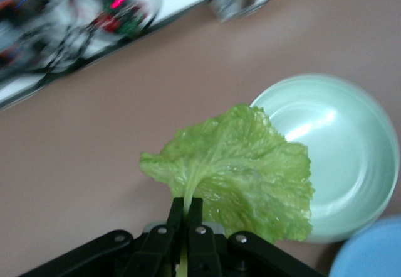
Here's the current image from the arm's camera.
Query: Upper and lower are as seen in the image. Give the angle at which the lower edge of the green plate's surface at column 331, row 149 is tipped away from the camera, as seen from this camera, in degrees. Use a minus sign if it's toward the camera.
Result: -6
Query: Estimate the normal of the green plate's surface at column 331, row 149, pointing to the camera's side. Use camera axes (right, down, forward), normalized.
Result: x=-0.10, y=-0.13, z=-0.99
